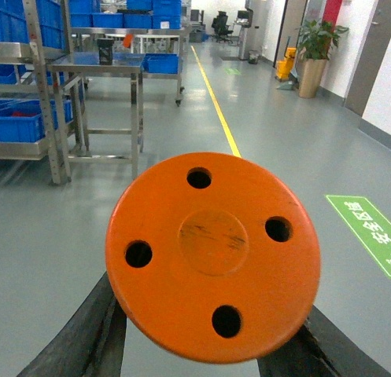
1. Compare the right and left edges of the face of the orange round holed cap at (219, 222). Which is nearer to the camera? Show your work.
Normal (right, down, forward): [0.11, -0.17, -0.98]
Result: left
